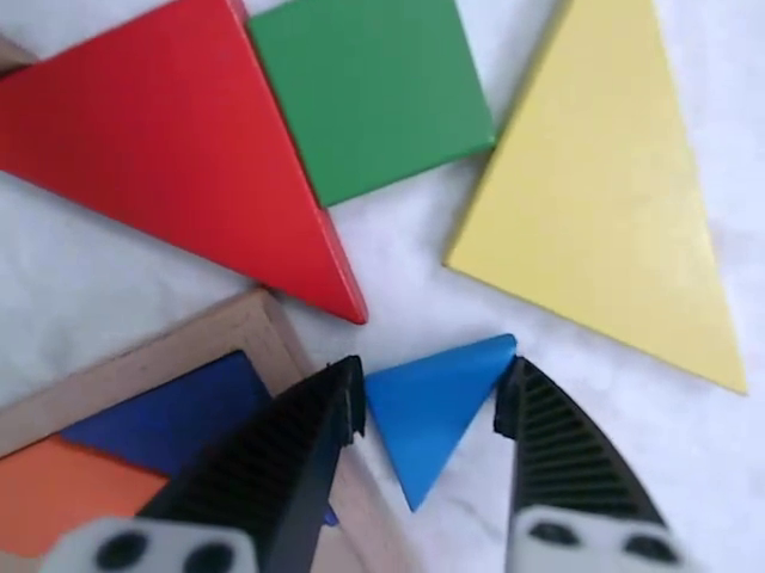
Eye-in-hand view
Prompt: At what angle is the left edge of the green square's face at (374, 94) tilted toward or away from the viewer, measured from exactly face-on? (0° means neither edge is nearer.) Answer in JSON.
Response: {"direction": "away", "degrees": 4}

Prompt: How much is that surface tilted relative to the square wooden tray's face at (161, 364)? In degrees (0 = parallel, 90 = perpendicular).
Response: 2°

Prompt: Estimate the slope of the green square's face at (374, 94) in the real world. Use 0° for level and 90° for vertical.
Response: 3°

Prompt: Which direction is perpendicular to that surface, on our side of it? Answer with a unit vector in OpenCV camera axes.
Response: [-0.06, 0.33, -0.94]

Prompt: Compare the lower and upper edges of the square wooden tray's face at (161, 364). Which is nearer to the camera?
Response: the upper edge

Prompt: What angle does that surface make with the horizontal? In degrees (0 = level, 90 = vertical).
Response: 1°

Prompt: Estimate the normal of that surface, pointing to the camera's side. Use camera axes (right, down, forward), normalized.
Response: [-0.07, 0.36, -0.93]

